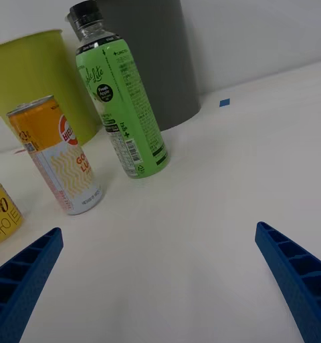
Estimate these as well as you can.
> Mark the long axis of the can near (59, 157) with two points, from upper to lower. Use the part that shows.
(31, 100) and (87, 210)
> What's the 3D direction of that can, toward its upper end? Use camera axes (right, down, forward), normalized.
x=-0.30, y=-0.85, z=-0.43
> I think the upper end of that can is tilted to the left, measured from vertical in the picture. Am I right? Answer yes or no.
Yes
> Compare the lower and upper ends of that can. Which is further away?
The lower end
